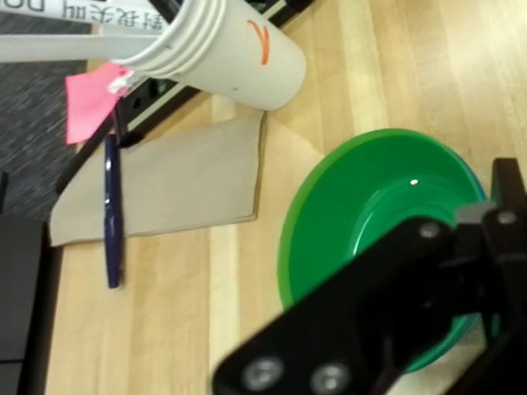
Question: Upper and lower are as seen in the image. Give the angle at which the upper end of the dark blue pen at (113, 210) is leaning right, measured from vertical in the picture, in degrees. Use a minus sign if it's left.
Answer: -1

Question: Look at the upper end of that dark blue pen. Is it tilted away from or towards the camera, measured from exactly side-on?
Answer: Away from the camera

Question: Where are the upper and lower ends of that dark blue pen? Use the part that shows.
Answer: (111, 134) and (115, 287)

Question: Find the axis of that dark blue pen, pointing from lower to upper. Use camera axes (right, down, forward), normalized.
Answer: x=-0.15, y=-0.89, z=0.42

